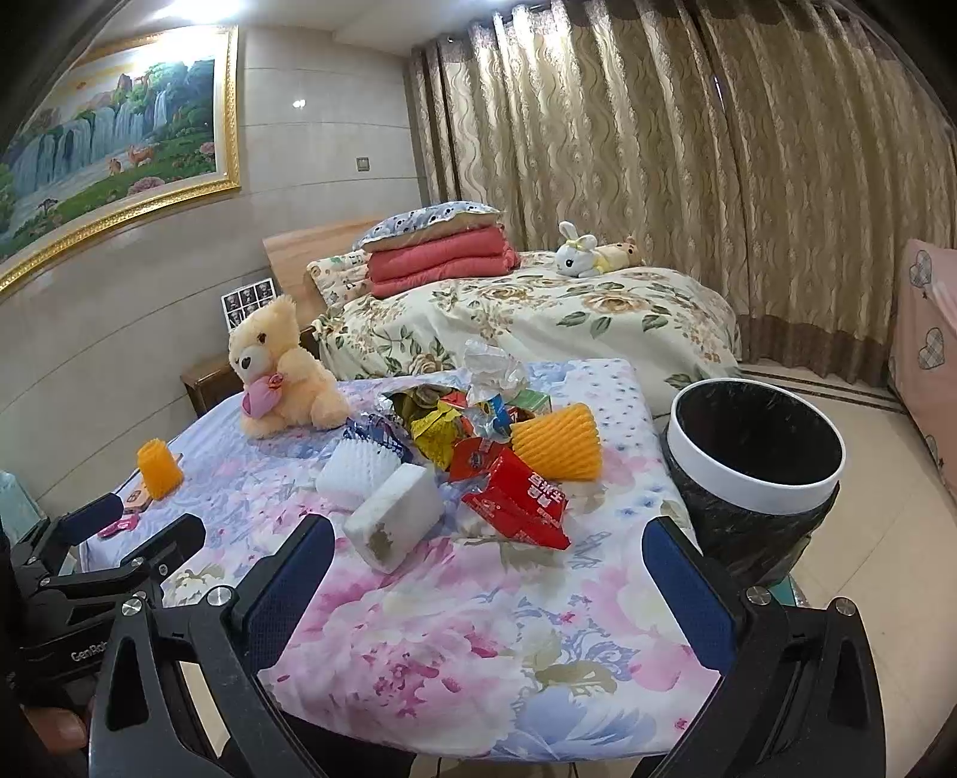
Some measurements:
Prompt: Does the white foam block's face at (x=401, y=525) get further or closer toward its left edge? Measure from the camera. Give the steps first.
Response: Normal (right, down, forward): x=0.79, y=0.02, z=-0.62
Result: closer

